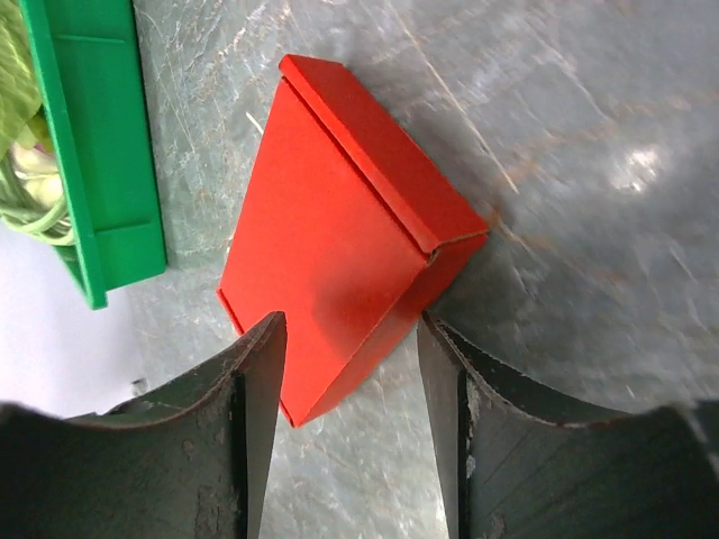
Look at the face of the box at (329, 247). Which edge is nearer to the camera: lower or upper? upper
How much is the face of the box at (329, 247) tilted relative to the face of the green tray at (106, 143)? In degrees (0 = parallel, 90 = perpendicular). 78°
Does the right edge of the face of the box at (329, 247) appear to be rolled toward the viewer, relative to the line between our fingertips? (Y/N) Y
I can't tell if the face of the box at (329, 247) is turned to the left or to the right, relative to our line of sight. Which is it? left
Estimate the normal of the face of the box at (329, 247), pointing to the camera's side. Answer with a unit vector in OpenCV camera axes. [-0.75, 0.23, -0.62]
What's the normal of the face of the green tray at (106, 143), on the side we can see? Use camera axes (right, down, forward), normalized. [0.80, 0.28, -0.53]
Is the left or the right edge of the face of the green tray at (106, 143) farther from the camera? right
